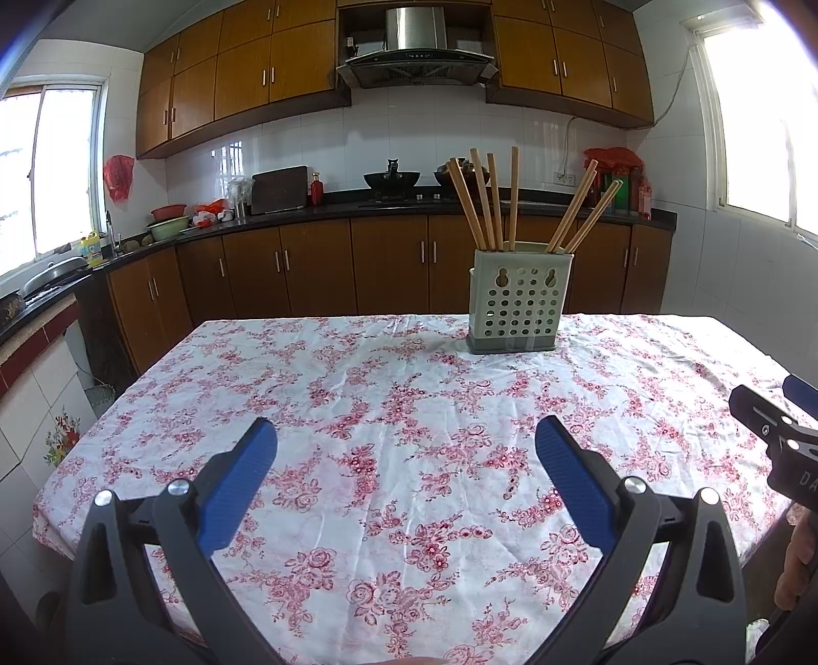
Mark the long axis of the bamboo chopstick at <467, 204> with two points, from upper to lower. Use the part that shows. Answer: <450, 158> and <482, 251>
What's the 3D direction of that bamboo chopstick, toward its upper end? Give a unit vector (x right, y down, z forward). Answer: (-0.39, -0.67, -0.63)
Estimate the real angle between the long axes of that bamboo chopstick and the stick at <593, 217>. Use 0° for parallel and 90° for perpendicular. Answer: 44 degrees
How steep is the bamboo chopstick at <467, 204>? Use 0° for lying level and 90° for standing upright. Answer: 63 degrees
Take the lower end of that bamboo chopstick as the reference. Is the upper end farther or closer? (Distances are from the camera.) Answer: closer
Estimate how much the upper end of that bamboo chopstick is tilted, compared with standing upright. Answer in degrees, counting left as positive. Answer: 19
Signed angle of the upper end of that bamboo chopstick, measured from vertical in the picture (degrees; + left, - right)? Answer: 19
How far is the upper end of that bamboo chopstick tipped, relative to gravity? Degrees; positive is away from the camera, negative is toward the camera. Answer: -21
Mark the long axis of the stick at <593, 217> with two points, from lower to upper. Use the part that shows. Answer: <566, 254> and <619, 179>
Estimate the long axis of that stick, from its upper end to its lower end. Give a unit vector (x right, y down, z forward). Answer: (-0.36, 0.63, 0.69)
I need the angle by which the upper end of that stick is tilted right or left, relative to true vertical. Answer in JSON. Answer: {"direction": "right", "degrees": 31}
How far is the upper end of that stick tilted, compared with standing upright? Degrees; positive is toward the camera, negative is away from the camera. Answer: 6
